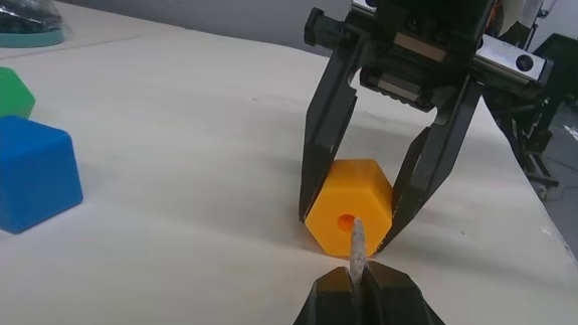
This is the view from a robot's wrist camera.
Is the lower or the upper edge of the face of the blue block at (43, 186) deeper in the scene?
Lower

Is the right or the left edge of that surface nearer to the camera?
Left

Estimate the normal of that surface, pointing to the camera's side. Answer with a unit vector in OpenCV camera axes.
x=0.90, y=0.26, z=-0.36

